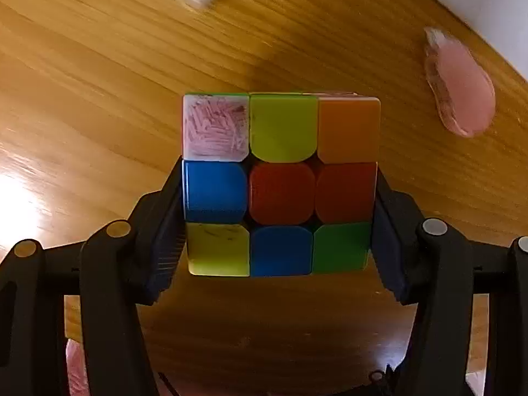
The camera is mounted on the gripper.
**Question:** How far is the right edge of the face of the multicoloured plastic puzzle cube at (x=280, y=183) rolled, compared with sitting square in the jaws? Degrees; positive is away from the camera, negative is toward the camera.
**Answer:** 3

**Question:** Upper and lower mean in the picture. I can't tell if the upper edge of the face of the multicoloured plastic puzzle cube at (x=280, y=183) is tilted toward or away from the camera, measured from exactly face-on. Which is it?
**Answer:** Toward

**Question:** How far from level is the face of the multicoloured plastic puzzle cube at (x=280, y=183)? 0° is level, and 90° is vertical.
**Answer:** 11°

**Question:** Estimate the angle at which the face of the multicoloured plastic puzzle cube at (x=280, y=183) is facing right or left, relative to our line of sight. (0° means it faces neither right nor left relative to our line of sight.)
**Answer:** 5° right

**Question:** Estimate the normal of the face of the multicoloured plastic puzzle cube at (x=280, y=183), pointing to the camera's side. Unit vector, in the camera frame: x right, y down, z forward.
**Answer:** [0.04, 0.35, -0.93]

